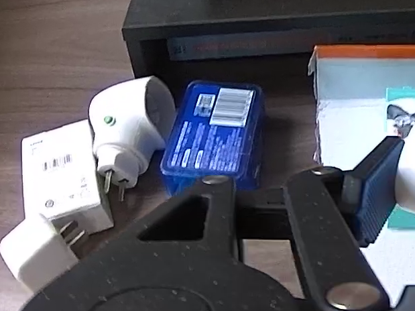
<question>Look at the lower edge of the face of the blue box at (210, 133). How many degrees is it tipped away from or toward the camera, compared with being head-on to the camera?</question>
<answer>45° toward the camera</answer>
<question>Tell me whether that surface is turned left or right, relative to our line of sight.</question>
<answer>left</answer>
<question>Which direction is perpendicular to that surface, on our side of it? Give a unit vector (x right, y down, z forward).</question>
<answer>x=-0.17, y=-0.67, z=-0.72</answer>
